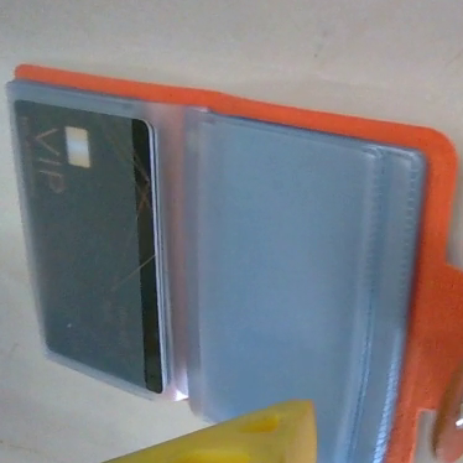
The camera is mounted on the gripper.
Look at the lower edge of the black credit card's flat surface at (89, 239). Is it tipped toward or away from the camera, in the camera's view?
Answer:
away
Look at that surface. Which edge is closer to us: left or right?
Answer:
right
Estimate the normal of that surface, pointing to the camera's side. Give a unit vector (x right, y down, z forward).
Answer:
[-0.61, 0.25, -0.75]
